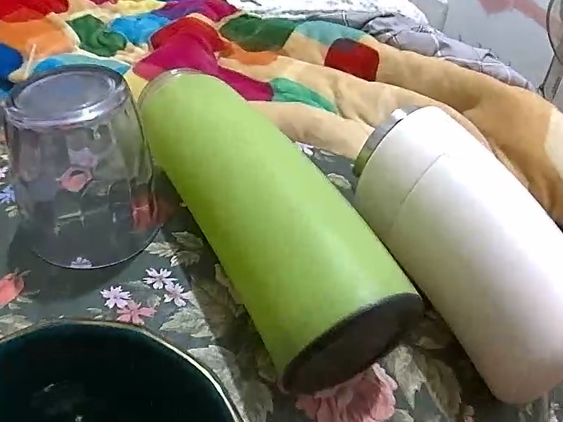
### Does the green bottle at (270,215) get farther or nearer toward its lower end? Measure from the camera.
Nearer

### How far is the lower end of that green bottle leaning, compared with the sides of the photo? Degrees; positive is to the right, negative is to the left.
36

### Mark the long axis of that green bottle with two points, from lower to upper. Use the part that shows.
(364,368) and (153,80)

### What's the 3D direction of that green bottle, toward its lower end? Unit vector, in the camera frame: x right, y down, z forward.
(0.48, 0.64, -0.60)

